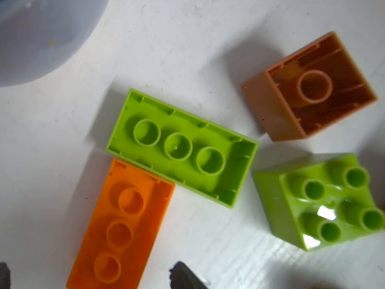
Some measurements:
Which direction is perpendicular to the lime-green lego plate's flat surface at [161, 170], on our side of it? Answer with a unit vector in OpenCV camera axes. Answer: (0.36, -0.09, -0.93)
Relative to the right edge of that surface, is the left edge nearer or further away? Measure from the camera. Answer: nearer
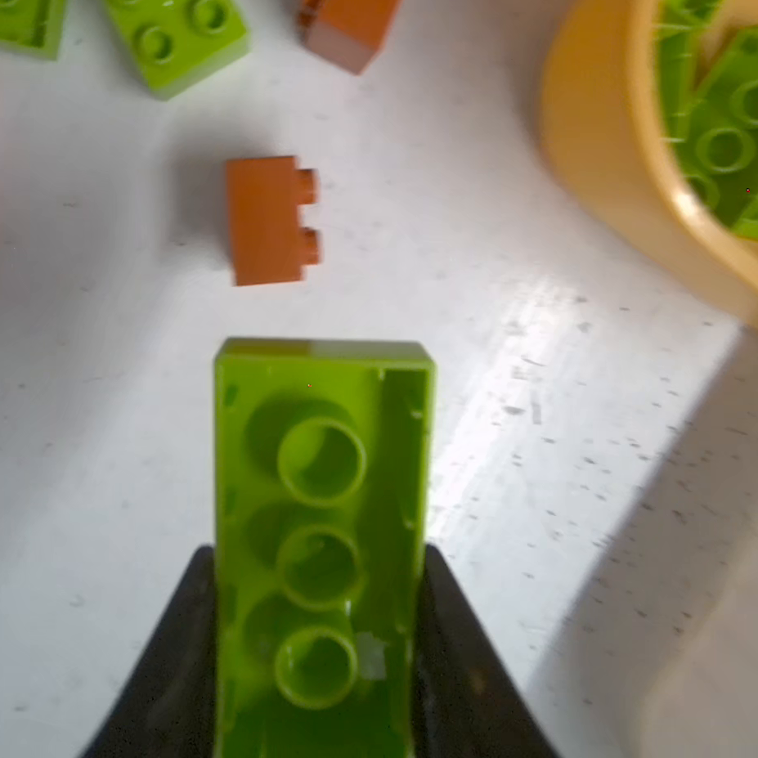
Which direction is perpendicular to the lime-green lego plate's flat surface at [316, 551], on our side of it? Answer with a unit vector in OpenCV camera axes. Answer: (0.10, 0.27, -0.96)
